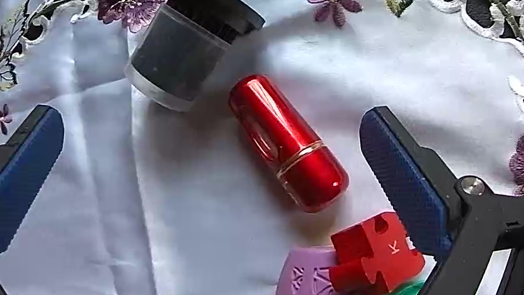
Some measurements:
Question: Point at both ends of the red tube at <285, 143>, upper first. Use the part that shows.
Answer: <242, 79> and <329, 206>

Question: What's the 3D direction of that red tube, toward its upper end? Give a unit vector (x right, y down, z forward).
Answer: (-0.51, -0.80, 0.30)

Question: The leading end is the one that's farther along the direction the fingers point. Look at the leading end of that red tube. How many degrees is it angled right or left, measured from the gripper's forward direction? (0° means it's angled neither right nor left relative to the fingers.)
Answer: left by 29 deg

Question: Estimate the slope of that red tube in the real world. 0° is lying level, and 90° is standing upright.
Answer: 3 deg

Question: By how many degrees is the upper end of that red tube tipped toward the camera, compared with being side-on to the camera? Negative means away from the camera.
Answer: -17

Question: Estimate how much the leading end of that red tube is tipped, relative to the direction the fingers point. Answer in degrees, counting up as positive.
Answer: 28

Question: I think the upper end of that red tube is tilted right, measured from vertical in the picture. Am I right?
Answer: no

